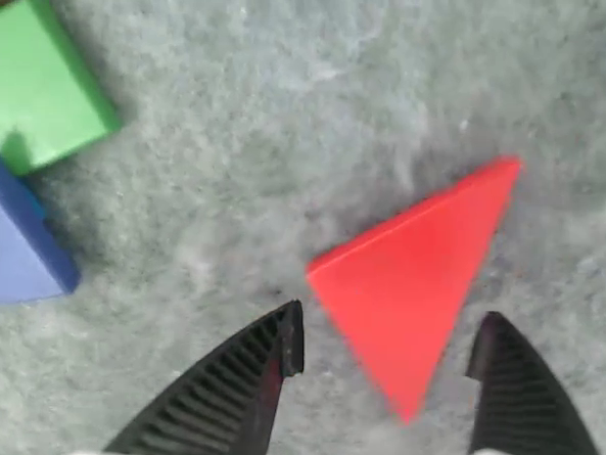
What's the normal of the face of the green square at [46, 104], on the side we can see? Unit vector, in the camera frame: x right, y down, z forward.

[-0.06, 0.26, -0.96]

